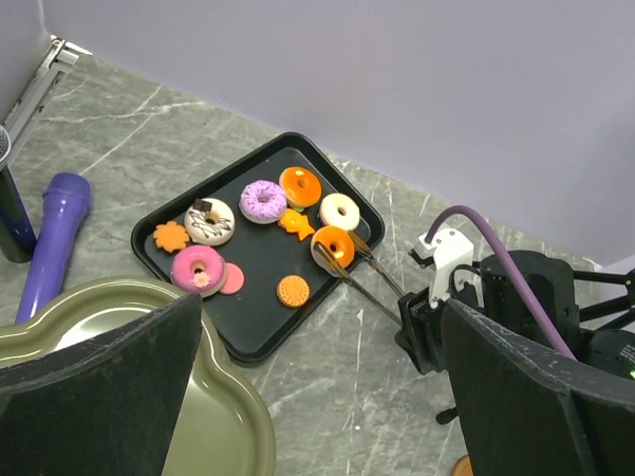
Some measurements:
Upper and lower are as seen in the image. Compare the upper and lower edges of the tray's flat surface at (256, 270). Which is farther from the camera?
upper
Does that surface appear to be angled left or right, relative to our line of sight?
right
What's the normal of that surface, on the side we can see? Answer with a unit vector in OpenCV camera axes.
x=0.40, y=-0.40, z=-0.83
